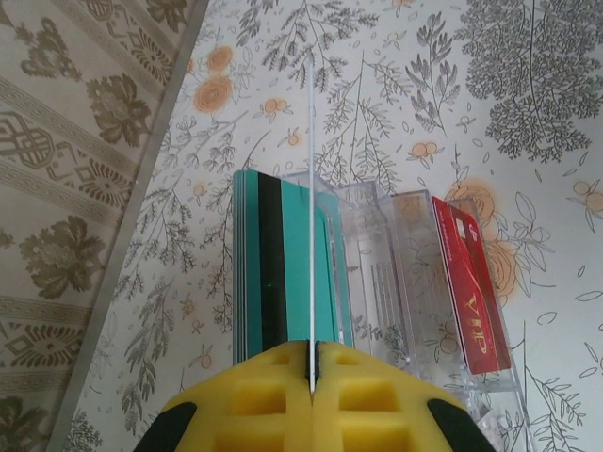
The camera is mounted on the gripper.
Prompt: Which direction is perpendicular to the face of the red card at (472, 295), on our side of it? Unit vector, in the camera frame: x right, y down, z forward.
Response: (0.67, -0.31, -0.68)

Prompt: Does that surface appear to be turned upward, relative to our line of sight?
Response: Yes.

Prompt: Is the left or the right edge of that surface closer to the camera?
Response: The left edge.

